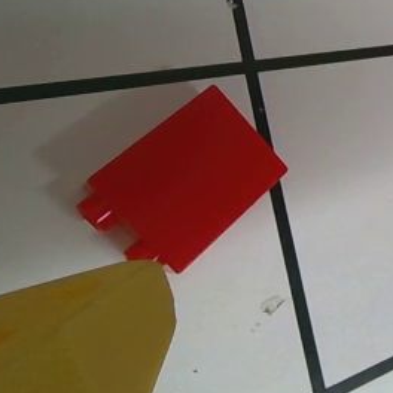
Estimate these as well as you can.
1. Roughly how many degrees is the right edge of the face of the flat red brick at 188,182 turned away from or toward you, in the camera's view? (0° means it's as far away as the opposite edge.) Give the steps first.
Normal (right, down, forward): [0.18, -0.08, -0.98]
Result: Away by 10 deg.
